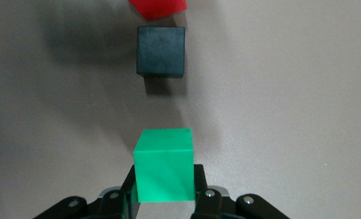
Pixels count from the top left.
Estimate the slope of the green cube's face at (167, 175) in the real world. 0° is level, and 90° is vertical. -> 4 degrees
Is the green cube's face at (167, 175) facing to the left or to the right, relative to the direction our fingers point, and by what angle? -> 1 degree left
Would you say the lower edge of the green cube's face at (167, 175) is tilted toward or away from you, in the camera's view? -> away
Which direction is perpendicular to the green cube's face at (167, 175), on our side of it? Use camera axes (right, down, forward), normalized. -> x=-0.01, y=0.13, z=-0.99
